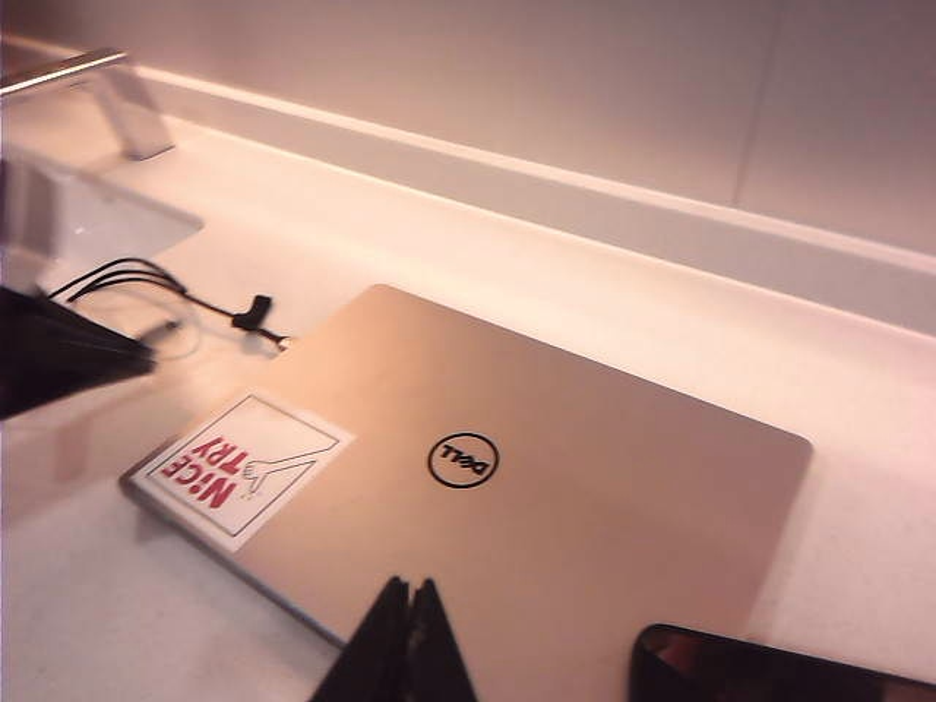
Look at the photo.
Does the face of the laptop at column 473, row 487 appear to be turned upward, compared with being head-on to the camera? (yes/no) Yes
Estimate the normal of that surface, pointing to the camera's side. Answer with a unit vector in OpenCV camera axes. (-0.06, -0.76, -0.65)
